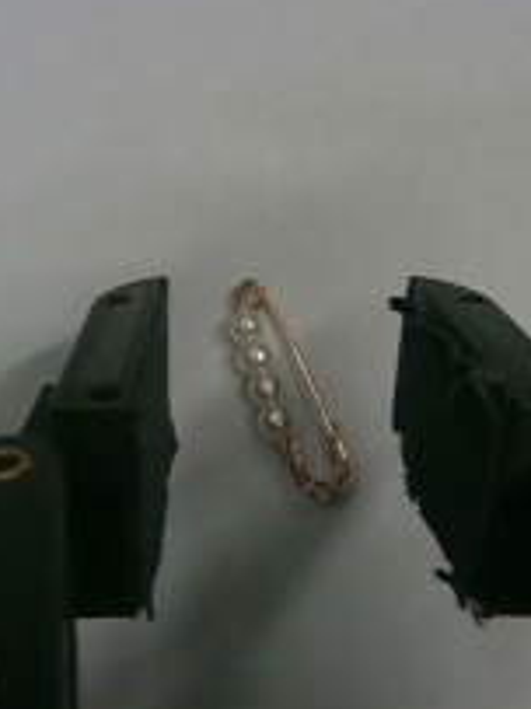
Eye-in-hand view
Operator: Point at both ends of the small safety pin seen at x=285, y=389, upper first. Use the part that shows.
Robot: x=241, y=283 and x=331, y=499
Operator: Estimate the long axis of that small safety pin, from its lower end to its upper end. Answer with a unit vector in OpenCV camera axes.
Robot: [-0.36, -0.87, 0.34]
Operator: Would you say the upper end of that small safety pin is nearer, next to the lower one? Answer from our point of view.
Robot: Nope.
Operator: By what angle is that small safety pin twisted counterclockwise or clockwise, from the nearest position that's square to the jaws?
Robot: 26° CCW.
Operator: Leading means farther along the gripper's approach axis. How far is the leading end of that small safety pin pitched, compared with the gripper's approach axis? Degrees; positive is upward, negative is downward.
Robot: 47
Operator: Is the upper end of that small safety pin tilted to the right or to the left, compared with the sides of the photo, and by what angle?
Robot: 23° left.
